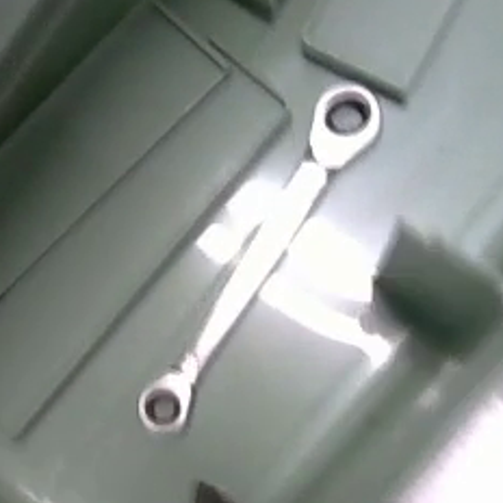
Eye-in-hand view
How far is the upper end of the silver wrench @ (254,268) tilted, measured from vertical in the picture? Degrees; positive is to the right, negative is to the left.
32

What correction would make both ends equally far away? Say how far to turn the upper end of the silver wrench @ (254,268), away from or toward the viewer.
Turn it 5 degrees toward the viewer.

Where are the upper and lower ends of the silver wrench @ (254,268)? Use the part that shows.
(367,89) and (151,430)

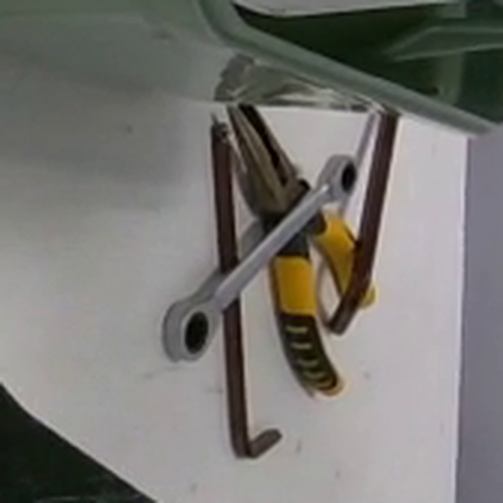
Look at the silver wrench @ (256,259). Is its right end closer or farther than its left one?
Farther.

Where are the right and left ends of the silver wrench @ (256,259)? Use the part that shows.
(354,163) and (163,351)

